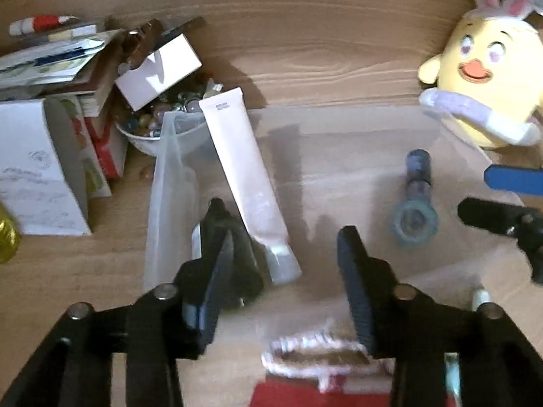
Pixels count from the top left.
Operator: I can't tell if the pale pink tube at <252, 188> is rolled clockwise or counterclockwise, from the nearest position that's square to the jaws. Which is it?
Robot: CCW.
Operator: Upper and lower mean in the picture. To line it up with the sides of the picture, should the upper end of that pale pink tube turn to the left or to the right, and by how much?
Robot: Turn it right by 20°.
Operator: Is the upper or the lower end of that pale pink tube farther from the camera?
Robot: Upper.
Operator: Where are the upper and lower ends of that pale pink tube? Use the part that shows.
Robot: <219, 93> and <288, 282>
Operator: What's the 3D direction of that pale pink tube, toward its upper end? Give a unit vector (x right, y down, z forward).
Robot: x=-0.35, y=-0.93, z=0.13
